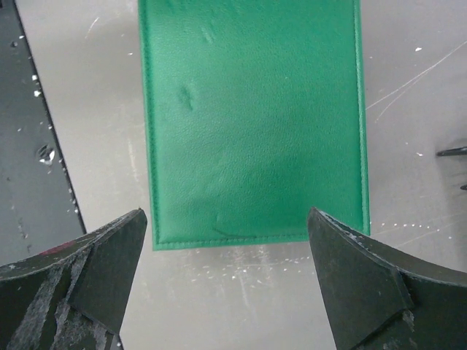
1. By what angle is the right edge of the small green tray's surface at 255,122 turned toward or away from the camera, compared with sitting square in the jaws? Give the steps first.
Normal (right, down, forward): [0.03, 0.05, -1.00]
Line between the fingertips: [1.00, 0.01, 0.01]
Result: Away from the camera by 1°.
